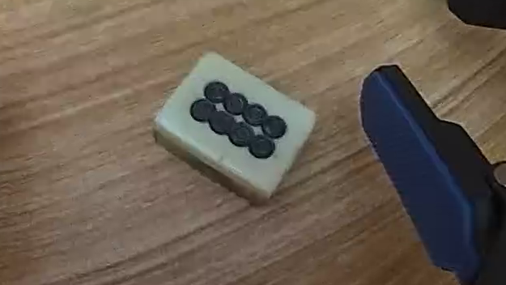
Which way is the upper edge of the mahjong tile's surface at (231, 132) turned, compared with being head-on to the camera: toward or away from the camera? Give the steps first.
Normal (right, down, forward): [0.16, -0.30, -0.94]
Result: away from the camera

